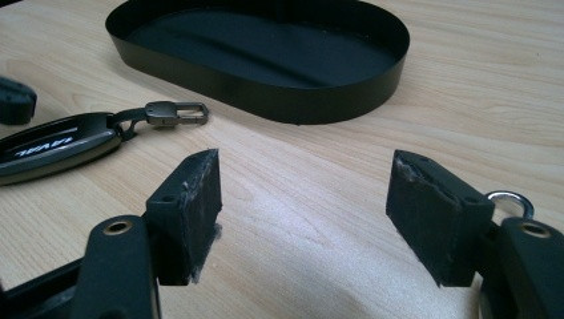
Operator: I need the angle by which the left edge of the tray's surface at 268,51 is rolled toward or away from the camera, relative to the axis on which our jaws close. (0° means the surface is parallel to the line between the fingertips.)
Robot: away from the camera by 4 degrees
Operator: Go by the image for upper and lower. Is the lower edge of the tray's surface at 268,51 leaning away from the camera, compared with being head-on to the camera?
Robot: no
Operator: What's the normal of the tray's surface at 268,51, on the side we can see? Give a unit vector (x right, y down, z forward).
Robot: x=-0.06, y=-0.66, z=-0.75
